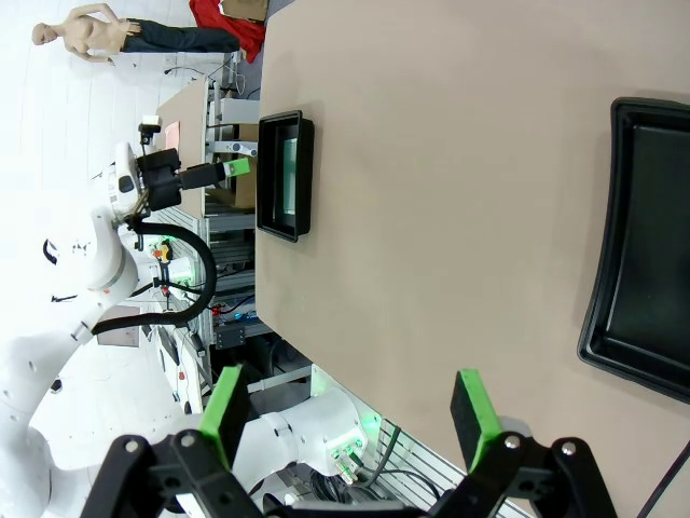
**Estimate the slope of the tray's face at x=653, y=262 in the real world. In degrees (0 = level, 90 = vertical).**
1 degree

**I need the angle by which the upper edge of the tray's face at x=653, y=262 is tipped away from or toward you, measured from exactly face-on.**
6 degrees toward

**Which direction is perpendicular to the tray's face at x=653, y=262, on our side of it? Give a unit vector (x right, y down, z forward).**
(-0.78, 0.10, -0.62)

